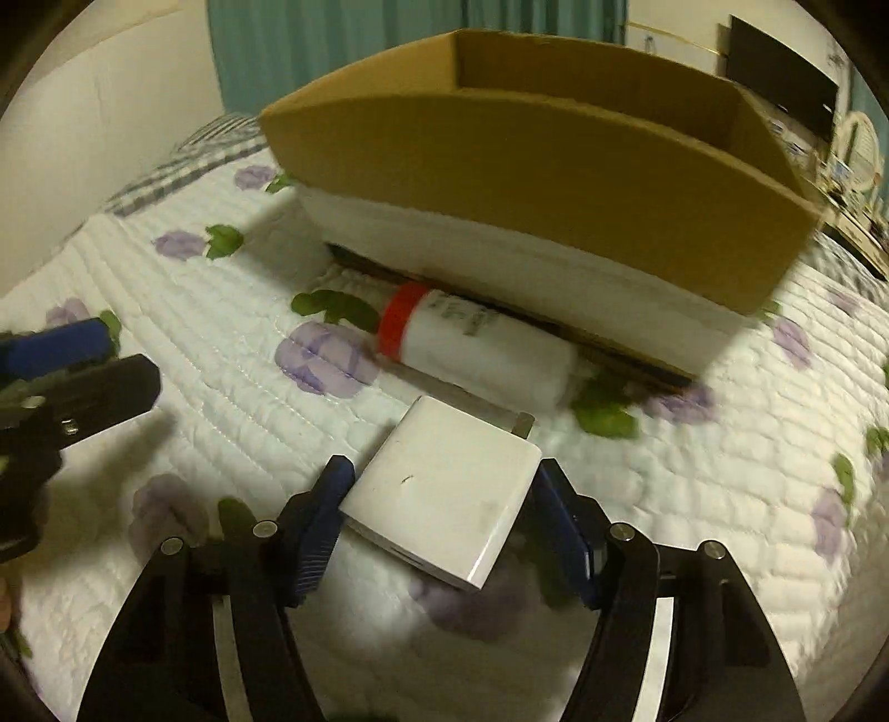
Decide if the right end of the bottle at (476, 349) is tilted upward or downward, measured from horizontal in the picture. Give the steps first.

Ends: right (566, 390); left (384, 310)
Result: Down.

